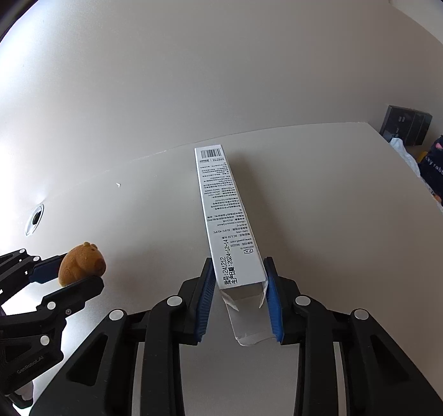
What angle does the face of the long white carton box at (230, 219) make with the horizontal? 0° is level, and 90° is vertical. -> 7°
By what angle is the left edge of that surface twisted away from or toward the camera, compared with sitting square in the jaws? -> Away from the camera by 1°
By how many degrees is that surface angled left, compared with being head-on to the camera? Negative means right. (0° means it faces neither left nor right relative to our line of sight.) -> 3
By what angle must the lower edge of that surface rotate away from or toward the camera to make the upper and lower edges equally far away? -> Turn it away from the camera by 37°
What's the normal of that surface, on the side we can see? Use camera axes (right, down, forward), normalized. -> x=-0.08, y=-0.64, z=-0.76
